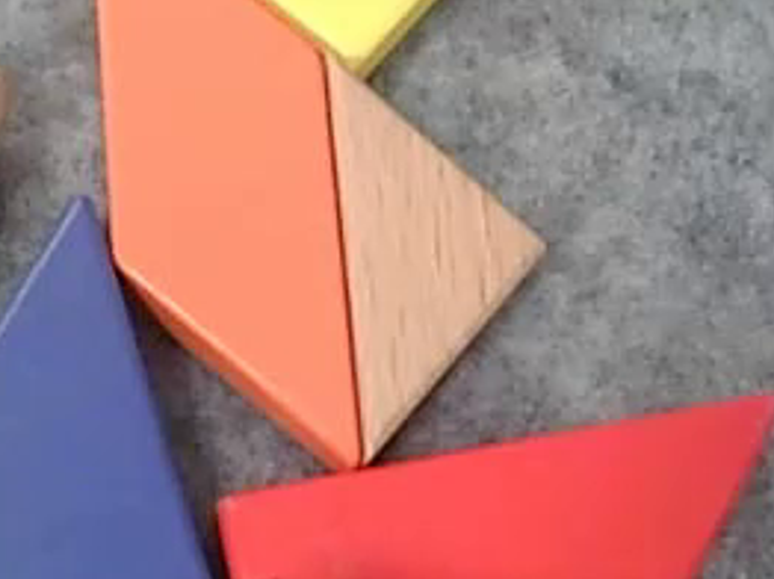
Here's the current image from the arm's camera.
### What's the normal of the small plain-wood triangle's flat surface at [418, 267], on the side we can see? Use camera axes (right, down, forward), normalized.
(0.23, -0.31, -0.92)

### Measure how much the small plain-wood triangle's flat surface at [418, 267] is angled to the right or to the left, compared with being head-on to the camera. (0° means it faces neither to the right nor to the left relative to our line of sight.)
To the right by 16 degrees

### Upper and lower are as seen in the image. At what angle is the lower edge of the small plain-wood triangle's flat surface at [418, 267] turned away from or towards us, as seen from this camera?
Towards us by 20 degrees

